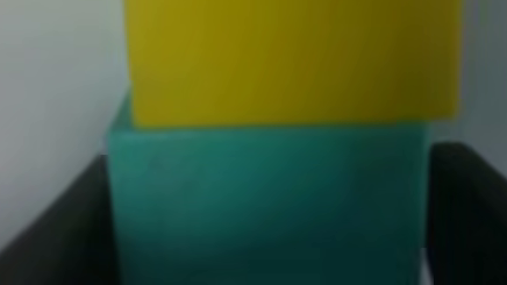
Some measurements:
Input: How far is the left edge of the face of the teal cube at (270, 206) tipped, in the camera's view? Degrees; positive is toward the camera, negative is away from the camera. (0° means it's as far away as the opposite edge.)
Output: 1
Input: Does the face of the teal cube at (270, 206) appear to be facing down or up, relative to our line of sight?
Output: Down.
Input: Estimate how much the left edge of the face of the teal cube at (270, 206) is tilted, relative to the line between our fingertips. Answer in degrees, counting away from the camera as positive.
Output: 2
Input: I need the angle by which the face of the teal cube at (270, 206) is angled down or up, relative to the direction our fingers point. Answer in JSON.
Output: {"direction": "up", "degrees": 4}
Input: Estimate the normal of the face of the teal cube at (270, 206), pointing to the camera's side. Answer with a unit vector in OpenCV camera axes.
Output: (-0.01, 0.50, -0.87)
